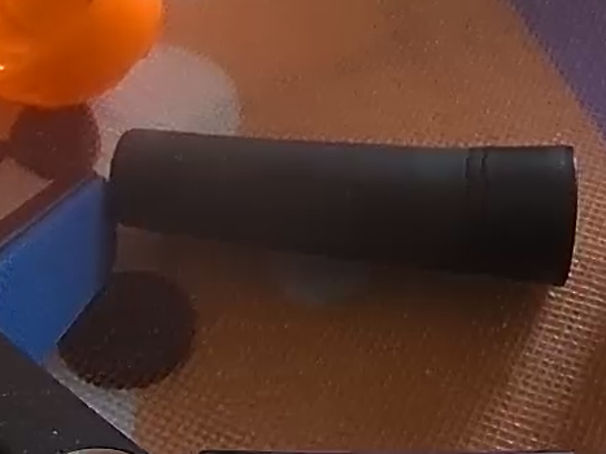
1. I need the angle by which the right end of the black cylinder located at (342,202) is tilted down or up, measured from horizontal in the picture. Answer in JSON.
{"direction": "down", "degrees": 6}
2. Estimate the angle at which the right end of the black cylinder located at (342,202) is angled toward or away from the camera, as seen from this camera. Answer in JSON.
{"direction": "toward", "degrees": 7}
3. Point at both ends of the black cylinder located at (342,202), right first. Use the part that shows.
(576,222) and (109,173)
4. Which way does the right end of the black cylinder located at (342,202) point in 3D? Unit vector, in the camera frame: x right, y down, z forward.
[0.98, 0.11, -0.16]
